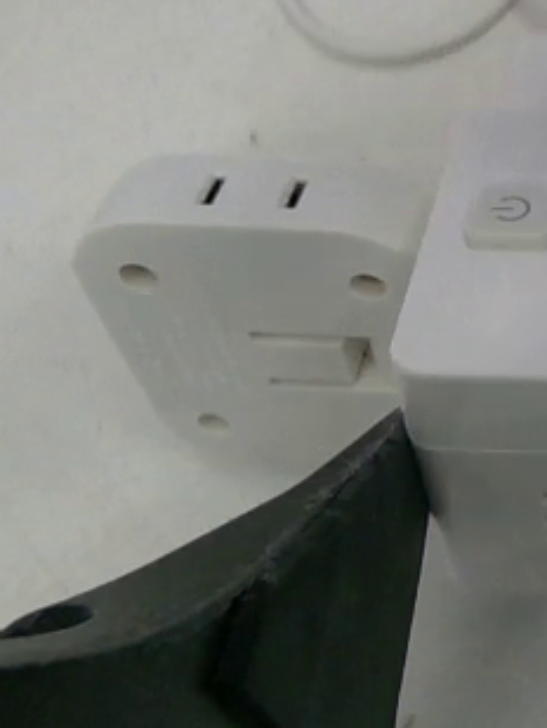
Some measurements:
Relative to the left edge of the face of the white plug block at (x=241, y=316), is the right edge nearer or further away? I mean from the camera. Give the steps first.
Normal (right, down, forward): [-0.27, 0.80, -0.54]
Result: nearer
